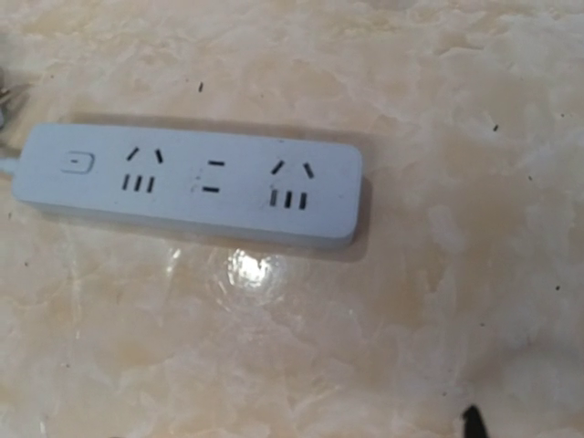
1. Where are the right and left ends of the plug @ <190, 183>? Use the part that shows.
<358, 206> and <14, 160>
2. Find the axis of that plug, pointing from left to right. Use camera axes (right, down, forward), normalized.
[0.98, 0.14, -0.14]
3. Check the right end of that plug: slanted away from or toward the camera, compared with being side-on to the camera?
toward
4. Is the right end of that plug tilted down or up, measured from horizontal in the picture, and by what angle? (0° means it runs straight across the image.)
8 deg down
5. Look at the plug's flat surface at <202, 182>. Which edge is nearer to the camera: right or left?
right
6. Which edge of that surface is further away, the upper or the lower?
upper
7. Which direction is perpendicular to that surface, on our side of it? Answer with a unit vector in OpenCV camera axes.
[-0.10, -0.28, -0.95]
